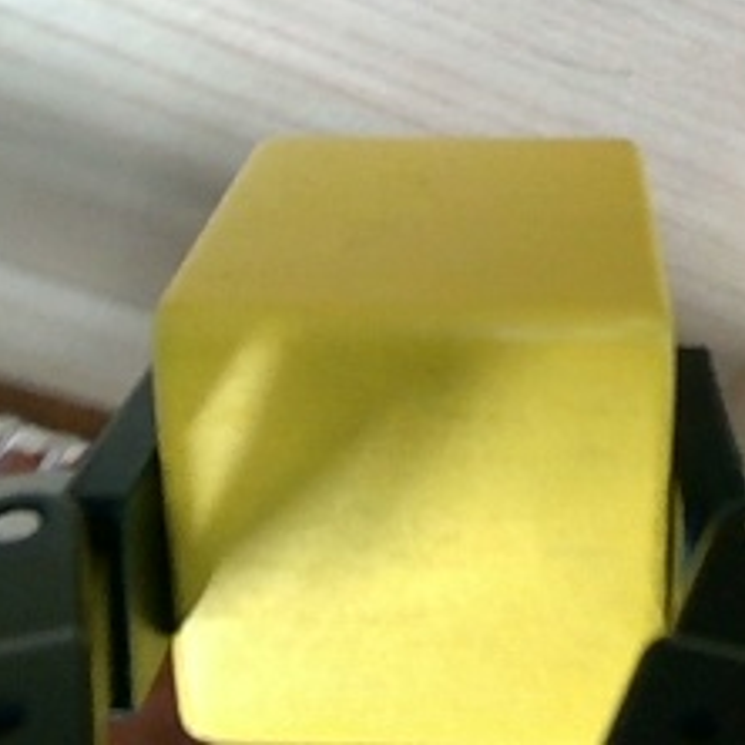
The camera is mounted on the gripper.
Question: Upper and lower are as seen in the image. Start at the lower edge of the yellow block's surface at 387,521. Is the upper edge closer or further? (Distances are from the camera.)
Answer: Closer.

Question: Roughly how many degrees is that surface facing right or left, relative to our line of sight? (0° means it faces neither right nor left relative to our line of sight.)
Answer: 7° left.

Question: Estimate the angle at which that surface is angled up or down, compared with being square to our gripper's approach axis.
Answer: 2° down.

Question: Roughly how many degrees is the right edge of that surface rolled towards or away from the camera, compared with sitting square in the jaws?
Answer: 1° towards.

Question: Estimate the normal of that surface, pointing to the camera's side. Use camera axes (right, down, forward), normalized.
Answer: x=-0.11, y=0.45, z=-0.88

